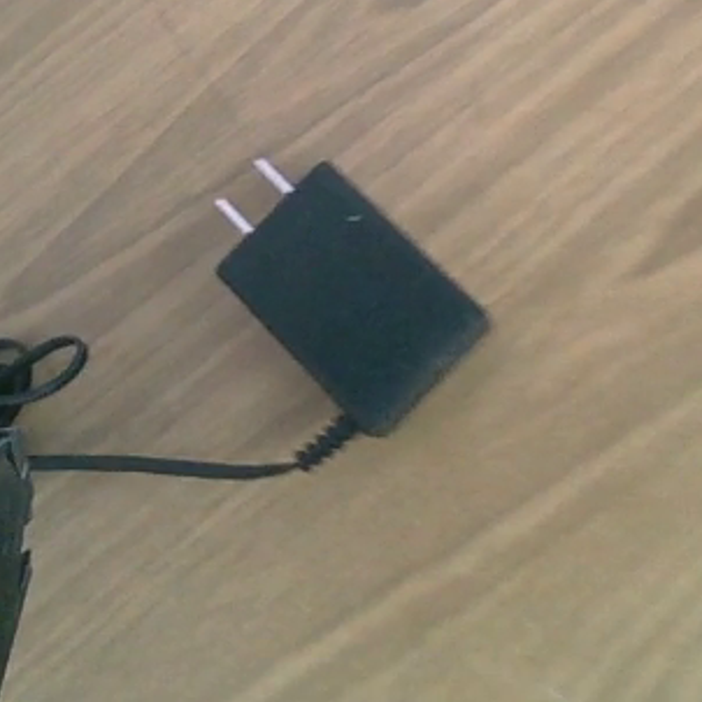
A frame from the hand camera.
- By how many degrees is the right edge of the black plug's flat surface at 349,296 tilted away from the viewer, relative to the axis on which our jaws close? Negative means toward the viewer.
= -11
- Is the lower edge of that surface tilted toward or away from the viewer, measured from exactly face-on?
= toward
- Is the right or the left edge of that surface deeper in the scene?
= left
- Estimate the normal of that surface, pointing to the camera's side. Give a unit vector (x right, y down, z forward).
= (-0.23, -0.10, -0.97)
